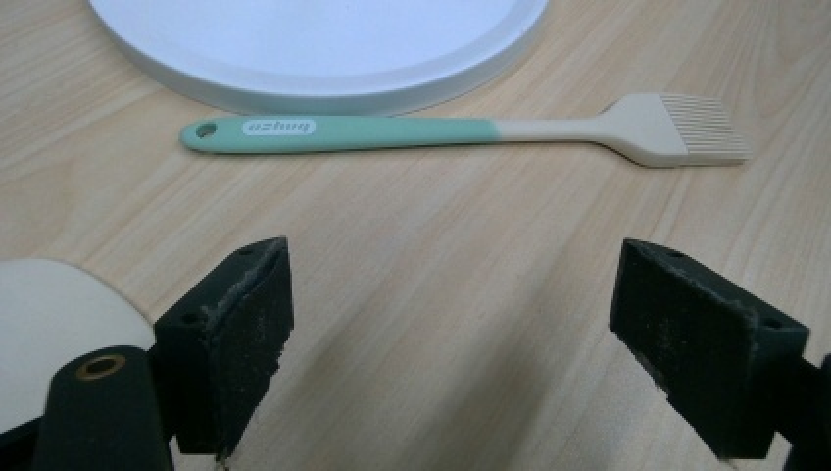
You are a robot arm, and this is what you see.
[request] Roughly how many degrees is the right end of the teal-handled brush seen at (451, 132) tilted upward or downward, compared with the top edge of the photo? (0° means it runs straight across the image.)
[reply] Up by 1 degree
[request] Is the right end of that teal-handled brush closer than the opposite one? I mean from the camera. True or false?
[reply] False
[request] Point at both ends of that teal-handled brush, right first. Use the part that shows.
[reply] (752, 126) and (181, 138)
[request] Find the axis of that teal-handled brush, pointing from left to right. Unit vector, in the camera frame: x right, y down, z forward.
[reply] x=0.99, y=-0.05, z=0.10
